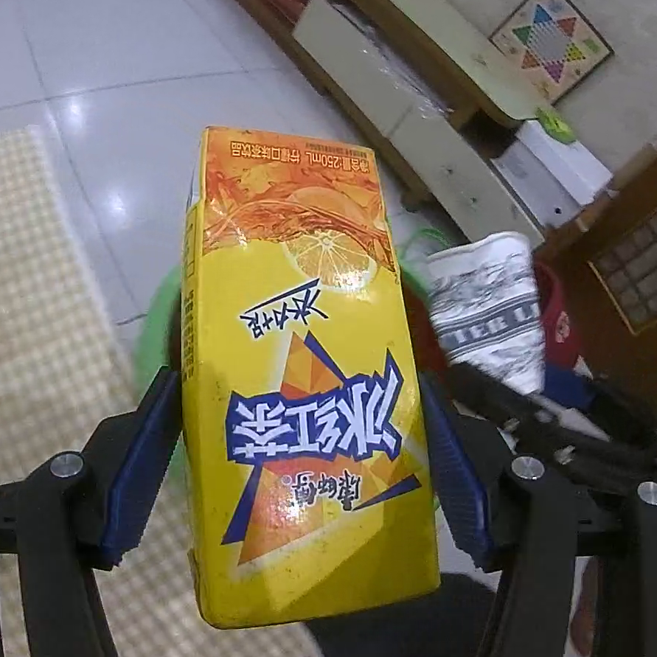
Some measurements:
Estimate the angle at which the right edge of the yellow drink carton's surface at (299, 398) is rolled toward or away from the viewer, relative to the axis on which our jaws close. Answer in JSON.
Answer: {"direction": "away", "degrees": 13}
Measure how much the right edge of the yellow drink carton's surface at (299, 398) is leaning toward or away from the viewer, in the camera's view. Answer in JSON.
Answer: {"direction": "away", "degrees": 15}
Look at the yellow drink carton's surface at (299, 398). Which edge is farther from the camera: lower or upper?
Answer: the upper edge
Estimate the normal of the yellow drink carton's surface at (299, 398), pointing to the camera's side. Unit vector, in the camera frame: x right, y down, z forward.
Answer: (0.31, -0.30, -0.90)
